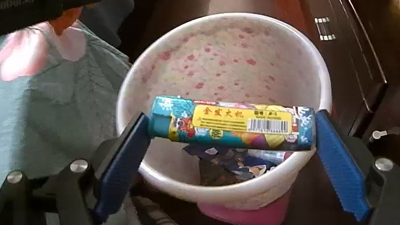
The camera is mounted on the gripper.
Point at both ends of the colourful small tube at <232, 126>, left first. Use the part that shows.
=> <149, 116> and <316, 131>
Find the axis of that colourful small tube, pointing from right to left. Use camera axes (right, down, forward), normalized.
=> (-0.99, -0.11, 0.09)
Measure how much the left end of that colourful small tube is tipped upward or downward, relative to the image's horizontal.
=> 5° upward
